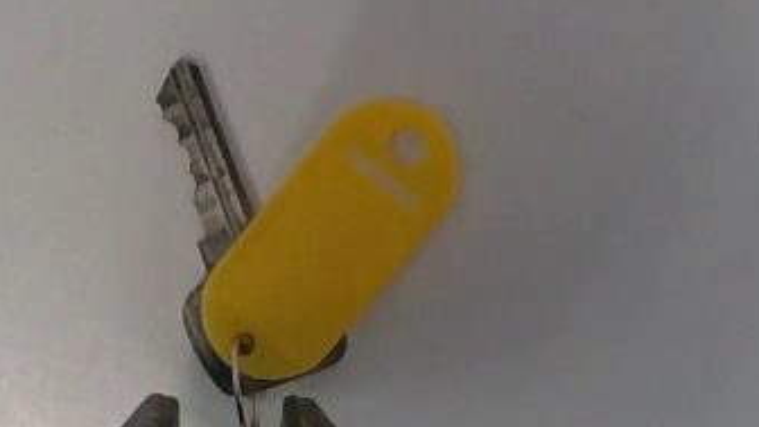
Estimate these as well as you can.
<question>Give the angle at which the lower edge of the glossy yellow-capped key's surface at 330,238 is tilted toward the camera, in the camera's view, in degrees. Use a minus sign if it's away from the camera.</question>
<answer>-2</answer>
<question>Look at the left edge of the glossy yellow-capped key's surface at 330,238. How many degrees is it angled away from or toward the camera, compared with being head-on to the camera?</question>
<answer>toward by 3 deg</answer>
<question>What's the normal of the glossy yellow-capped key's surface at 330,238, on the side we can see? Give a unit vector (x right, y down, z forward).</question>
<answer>x=0.11, y=0.01, z=-0.99</answer>
